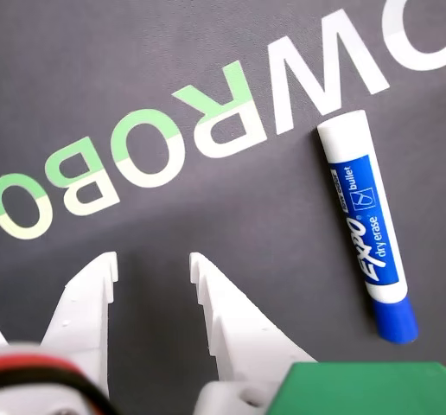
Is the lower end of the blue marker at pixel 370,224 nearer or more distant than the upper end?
More distant.
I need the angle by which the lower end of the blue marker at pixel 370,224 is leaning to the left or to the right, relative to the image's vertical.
16° to the right.
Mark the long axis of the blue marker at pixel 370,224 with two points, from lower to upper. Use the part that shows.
402,343 and 339,116
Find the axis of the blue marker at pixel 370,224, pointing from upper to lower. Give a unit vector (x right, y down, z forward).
[0.36, 0.89, 0.28]
